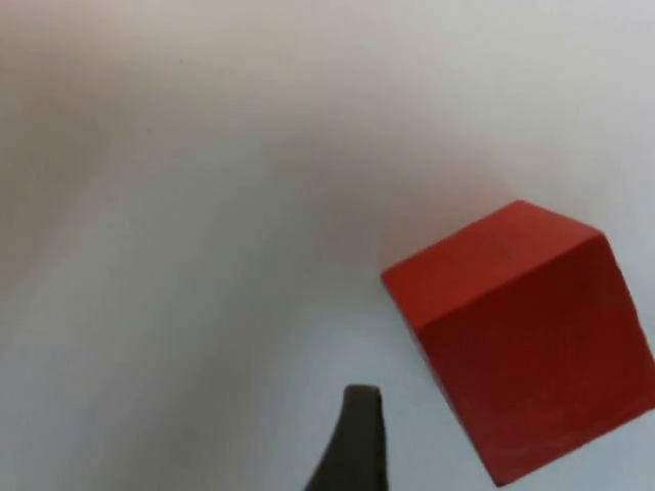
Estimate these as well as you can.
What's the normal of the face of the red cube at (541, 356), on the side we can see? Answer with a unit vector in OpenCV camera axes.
x=0.05, y=0.20, z=-0.98
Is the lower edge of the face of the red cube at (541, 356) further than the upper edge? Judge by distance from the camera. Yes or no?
yes
